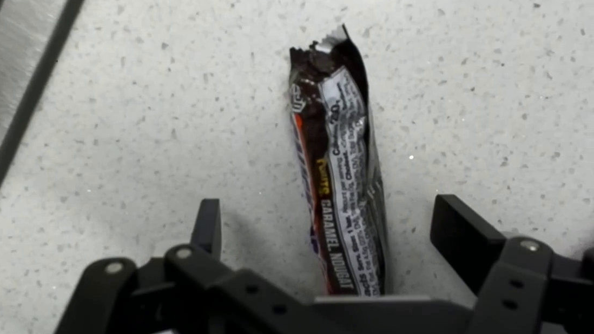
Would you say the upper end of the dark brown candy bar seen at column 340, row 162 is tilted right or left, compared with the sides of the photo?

left

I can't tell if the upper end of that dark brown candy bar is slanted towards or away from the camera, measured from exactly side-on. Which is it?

towards the camera

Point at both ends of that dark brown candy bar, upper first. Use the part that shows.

column 320, row 30 and column 360, row 296

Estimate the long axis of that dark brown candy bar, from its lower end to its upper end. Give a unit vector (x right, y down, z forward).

(-0.17, -0.94, -0.29)

